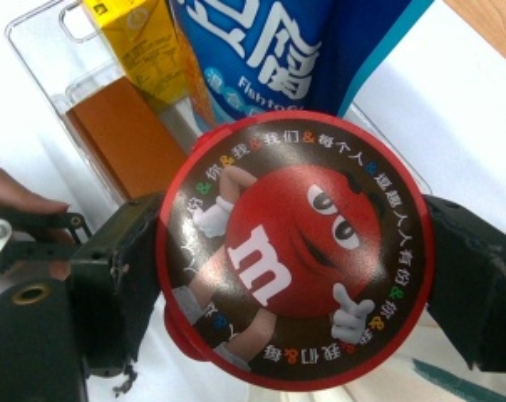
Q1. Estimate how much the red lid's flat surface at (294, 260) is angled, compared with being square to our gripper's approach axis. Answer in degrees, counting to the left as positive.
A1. 1

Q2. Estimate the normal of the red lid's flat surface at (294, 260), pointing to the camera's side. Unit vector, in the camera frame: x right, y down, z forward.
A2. x=0.00, y=-0.06, z=-1.00

